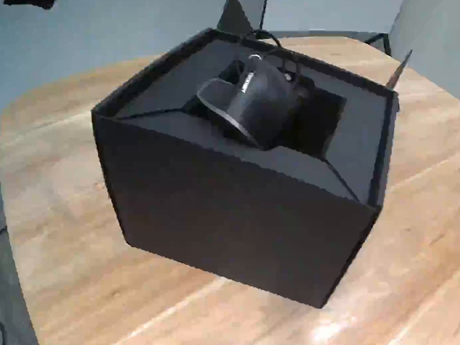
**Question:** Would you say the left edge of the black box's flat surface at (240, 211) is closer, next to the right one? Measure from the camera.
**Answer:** no

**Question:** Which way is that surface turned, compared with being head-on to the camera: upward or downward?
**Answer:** downward

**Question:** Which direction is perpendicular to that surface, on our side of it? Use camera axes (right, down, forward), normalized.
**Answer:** (-0.36, 0.56, -0.74)

